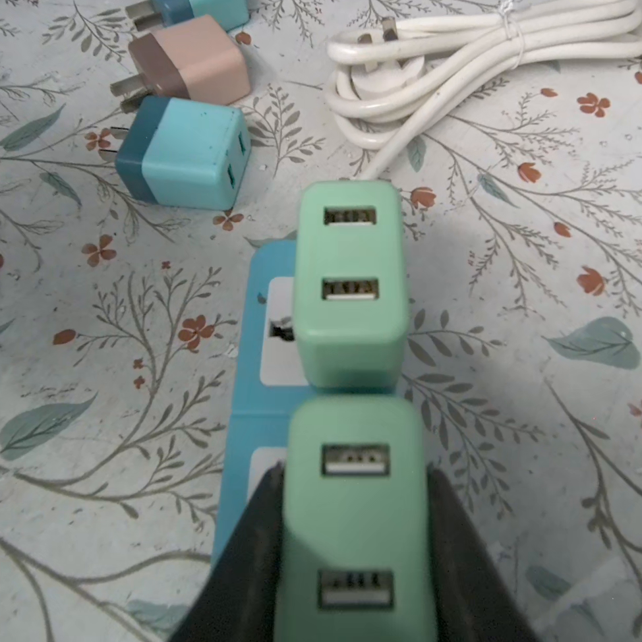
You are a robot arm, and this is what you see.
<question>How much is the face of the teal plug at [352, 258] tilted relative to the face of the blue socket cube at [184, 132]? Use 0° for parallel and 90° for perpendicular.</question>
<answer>3°</answer>
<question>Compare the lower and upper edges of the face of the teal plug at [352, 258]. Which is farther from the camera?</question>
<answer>upper</answer>
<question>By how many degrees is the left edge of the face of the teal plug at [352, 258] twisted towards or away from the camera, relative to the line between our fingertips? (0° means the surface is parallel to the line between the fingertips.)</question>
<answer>away by 1°</answer>
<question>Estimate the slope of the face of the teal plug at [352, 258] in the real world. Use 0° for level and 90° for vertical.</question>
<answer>1°</answer>
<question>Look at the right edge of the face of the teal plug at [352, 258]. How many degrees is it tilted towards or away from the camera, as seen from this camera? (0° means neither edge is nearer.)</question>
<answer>towards by 1°</answer>
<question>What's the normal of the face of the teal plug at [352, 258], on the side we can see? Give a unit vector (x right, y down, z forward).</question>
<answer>x=-0.08, y=-0.35, z=-0.93</answer>
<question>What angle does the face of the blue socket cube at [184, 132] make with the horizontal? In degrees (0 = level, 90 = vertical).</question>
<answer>3°</answer>
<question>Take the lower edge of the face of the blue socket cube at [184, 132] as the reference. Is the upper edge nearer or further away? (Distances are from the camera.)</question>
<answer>further away</answer>
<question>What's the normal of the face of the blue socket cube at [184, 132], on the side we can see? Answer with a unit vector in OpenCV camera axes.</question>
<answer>x=-0.02, y=-0.35, z=-0.94</answer>
